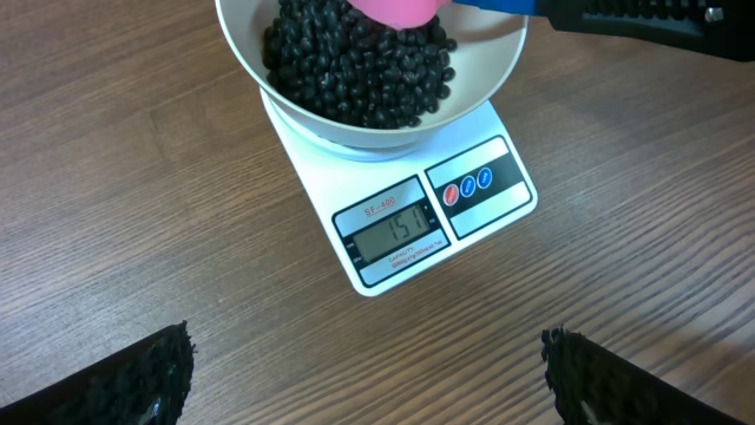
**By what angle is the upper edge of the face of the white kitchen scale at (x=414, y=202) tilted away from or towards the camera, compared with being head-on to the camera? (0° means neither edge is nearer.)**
away from the camera by 7°

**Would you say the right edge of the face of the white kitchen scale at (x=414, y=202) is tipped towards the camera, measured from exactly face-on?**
nope

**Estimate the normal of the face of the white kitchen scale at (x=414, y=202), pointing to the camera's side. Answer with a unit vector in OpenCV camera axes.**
(0.15, -0.10, -0.98)

